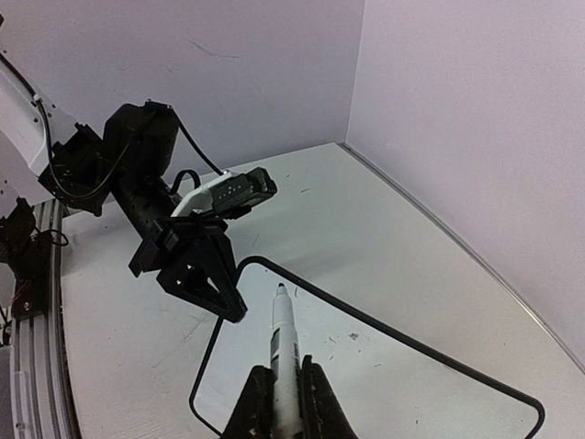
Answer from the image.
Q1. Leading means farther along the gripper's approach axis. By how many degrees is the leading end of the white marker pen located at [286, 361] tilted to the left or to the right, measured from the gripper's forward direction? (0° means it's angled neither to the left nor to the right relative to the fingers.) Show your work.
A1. Ends: upper [284, 284]; lower [288, 438]
Axis, lower to upper (right, down, forward): (-0.04, -0.33, 0.95)
Fingers: (-0.03, -0.45, 0.90)
Result: 0 deg.

